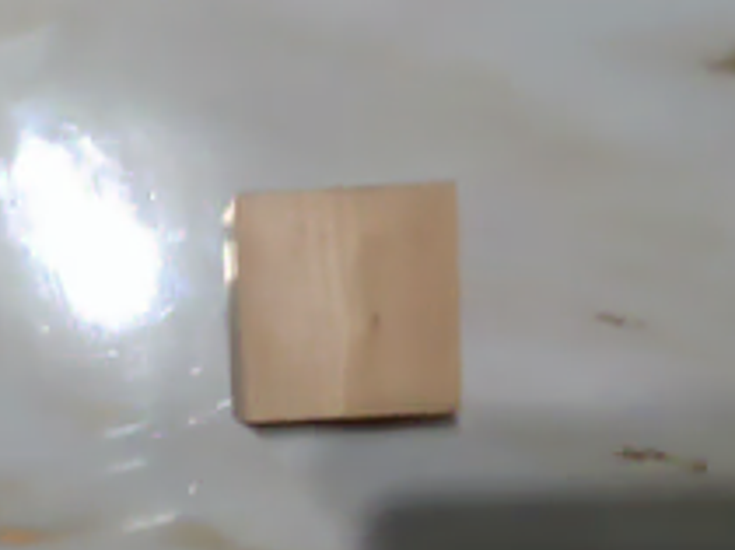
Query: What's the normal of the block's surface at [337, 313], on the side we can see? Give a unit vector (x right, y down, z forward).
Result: x=0.09, y=-0.01, z=-1.00
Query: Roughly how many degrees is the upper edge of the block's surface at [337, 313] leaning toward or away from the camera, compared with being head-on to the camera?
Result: 1 degree toward
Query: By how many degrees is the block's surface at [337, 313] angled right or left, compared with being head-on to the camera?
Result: 4 degrees right
